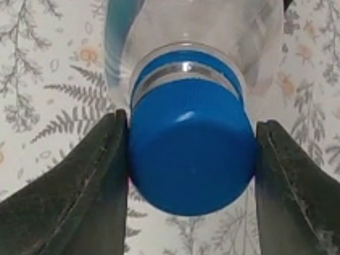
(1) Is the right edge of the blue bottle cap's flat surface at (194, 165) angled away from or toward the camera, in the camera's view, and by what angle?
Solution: Away from the camera by 3 degrees.
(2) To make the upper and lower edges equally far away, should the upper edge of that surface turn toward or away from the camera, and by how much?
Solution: Turn it away from the camera by 35 degrees.
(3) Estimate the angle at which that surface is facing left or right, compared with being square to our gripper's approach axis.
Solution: Right by 4 degrees.
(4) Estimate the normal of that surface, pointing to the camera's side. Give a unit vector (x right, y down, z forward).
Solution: (0.01, 0.53, -0.85)
